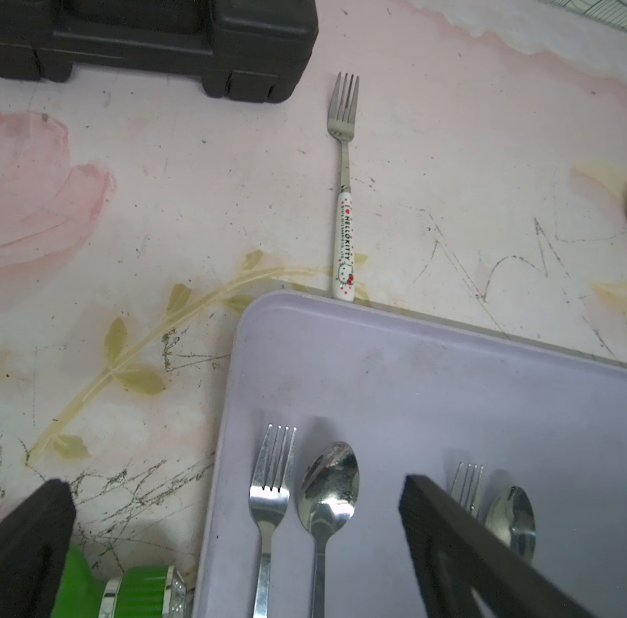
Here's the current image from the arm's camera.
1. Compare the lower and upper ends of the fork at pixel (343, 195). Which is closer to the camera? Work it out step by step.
Ends: lower (345, 301); upper (341, 73)
Axis, upper to lower (right, down, forward): (-0.02, 0.94, -0.35)
Result: lower
